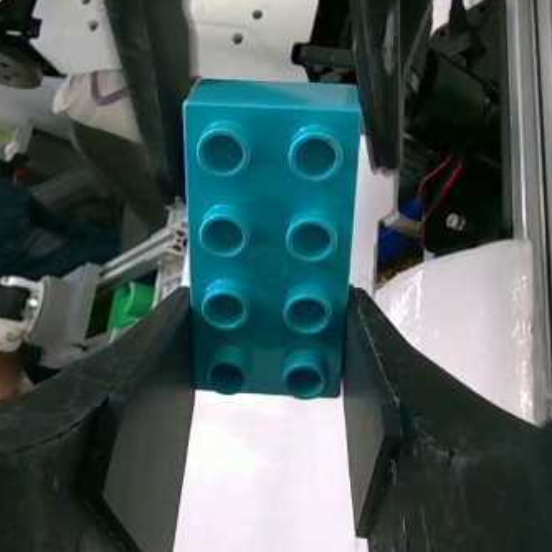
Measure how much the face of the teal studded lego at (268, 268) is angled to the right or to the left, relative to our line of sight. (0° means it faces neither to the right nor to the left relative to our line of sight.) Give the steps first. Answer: Normal (right, down, forward): [-0.06, 0.47, -0.88]
Result: 4° to the left
